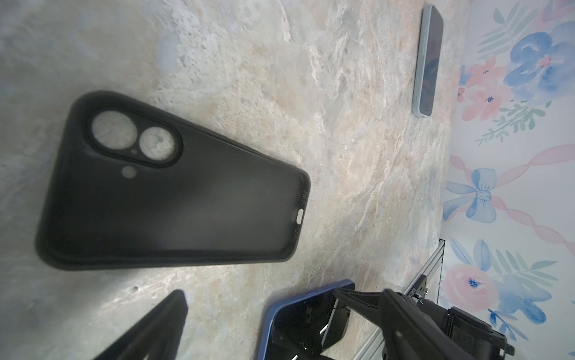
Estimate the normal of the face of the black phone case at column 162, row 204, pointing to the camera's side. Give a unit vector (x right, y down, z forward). (0.67, 0.10, -0.74)
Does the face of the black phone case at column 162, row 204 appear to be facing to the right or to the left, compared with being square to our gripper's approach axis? Right.
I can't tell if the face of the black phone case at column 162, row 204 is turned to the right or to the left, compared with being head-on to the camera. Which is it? Right.
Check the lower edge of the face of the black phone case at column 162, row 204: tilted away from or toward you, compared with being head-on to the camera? Away.
